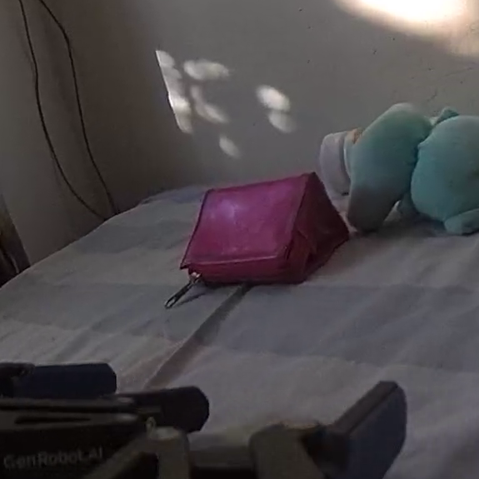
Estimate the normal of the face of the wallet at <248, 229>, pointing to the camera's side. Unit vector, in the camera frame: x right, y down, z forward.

x=-0.65, y=-0.45, z=-0.62

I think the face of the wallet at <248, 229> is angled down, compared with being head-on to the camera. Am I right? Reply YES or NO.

NO

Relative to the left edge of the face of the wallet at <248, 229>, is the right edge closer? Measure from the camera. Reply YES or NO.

YES

